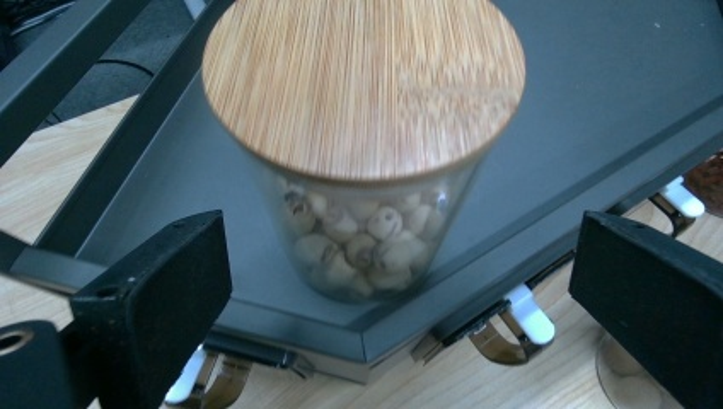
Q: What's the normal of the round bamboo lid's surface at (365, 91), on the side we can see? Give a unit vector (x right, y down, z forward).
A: x=0.01, y=-0.48, z=-0.88
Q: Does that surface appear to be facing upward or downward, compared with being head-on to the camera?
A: Up.
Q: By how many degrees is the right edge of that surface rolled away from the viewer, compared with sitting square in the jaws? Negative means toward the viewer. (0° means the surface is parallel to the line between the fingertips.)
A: 1
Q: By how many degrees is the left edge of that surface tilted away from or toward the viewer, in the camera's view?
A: 1 deg toward.
